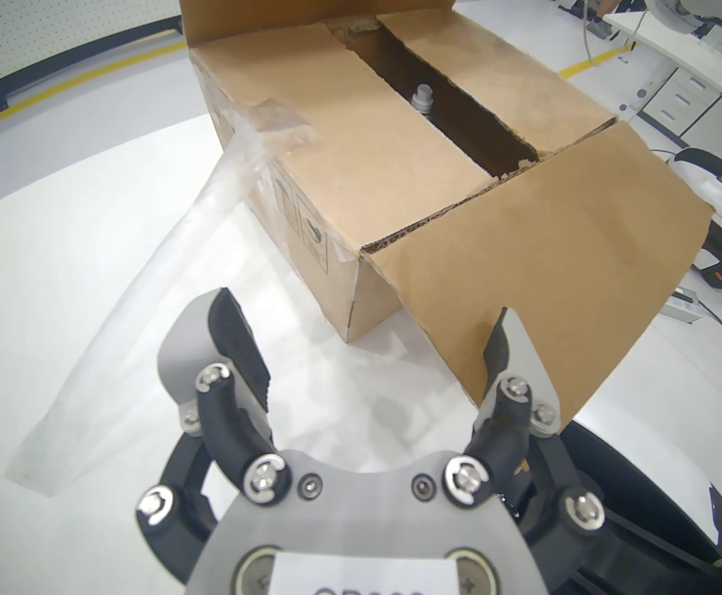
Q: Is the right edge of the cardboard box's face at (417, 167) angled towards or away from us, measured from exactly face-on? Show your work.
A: Normal (right, down, forward): (0.11, -0.41, -0.90)
Result: away
